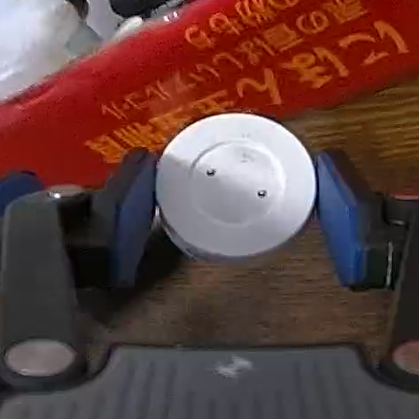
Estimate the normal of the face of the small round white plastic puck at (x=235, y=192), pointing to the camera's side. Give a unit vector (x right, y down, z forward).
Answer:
x=-0.11, y=-0.26, z=-0.96
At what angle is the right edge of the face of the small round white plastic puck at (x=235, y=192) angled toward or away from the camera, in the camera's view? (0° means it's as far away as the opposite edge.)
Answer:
4° toward
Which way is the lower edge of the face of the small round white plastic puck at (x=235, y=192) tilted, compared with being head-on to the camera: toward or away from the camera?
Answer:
Toward
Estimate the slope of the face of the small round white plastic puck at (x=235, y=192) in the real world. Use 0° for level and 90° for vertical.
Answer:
40°
